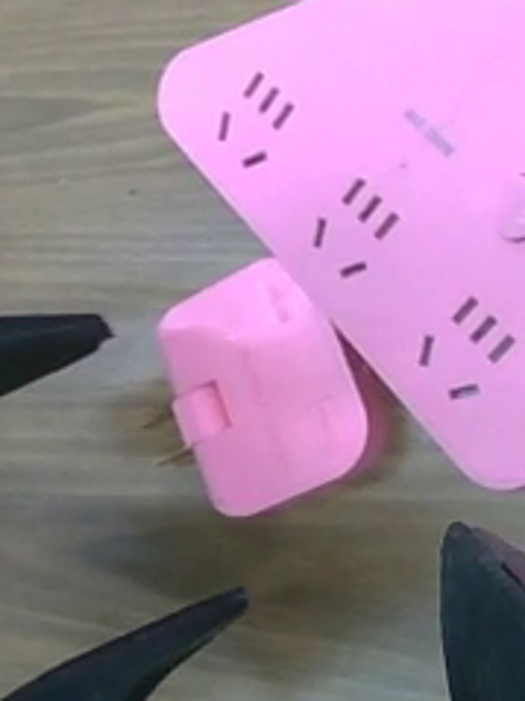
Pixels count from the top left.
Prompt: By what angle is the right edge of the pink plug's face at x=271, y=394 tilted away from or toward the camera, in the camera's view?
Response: 30° toward

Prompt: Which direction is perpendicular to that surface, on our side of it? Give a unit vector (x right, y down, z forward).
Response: [-0.50, -0.02, -0.87]

